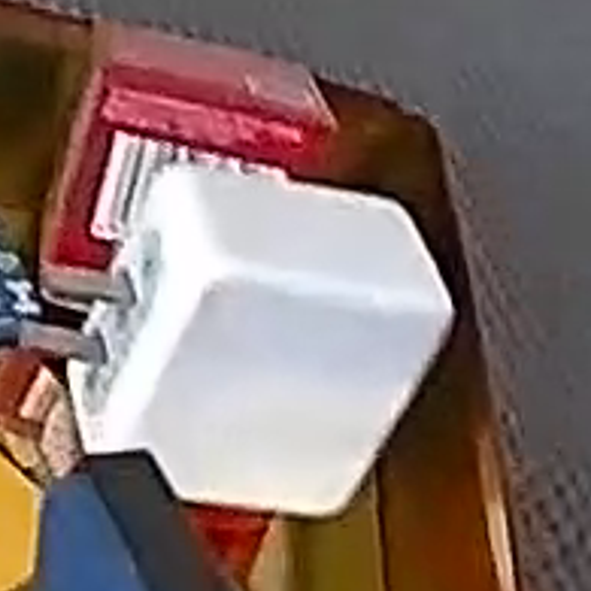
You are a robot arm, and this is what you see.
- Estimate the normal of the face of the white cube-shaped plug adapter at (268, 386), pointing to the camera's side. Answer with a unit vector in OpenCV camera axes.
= (0.24, 0.59, -0.77)
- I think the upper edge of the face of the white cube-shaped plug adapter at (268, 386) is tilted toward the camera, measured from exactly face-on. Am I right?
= yes
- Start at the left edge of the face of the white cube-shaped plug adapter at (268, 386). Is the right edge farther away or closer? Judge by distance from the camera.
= farther away
